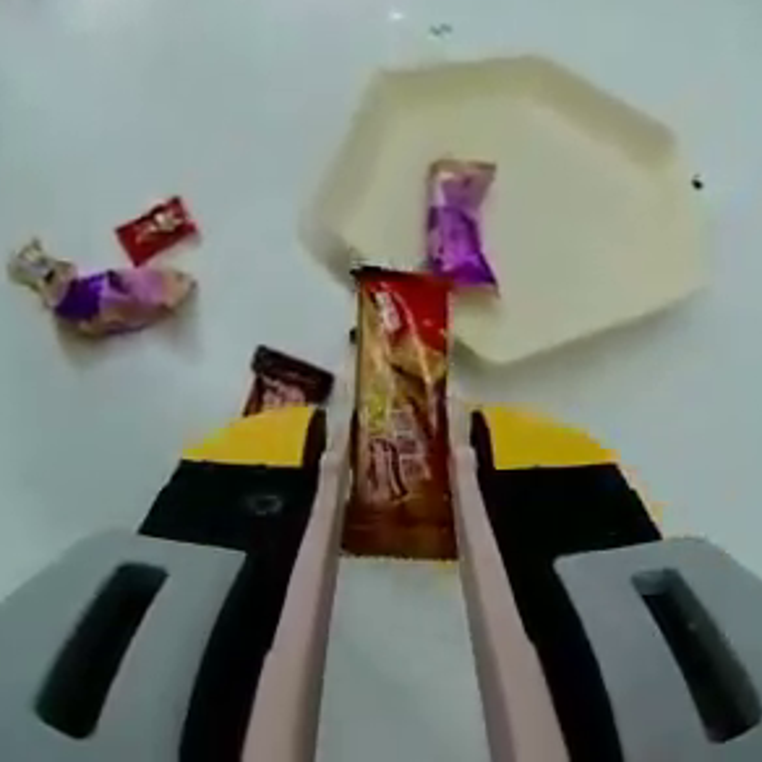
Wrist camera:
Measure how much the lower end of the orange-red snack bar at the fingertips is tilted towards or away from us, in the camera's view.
29° towards us

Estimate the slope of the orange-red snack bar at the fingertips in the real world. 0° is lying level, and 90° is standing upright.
8°

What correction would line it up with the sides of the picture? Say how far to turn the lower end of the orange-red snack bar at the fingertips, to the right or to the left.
turn it 1° to the right

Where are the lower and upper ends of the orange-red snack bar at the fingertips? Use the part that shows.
399,560 and 403,267

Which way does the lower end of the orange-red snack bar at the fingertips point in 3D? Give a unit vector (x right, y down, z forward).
(-0.03, 0.87, -0.50)

